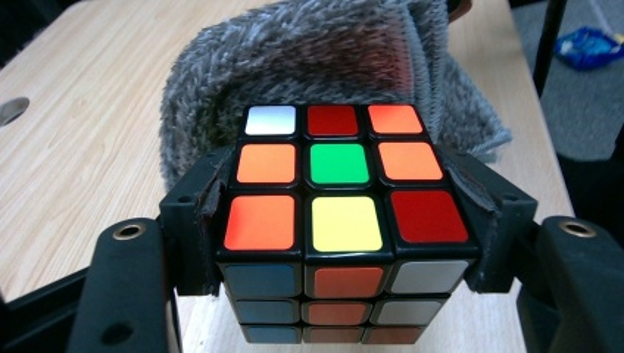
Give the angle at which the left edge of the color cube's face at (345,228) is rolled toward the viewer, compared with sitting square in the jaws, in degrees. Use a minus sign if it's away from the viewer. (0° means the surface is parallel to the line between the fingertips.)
0
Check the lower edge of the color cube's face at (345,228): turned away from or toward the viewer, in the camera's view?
toward
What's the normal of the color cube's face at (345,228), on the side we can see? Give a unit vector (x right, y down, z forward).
[-0.01, -0.64, -0.77]
